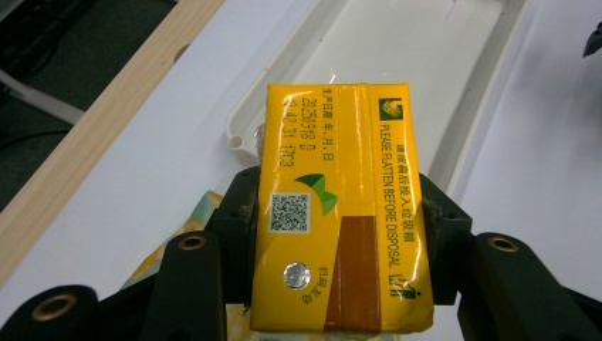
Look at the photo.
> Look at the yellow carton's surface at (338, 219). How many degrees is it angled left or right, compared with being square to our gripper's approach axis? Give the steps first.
Normal (right, down, forward): [-0.03, -0.36, -0.93]
Fingers: [0.00, -0.32, 0.95]
Result: Left by 2°
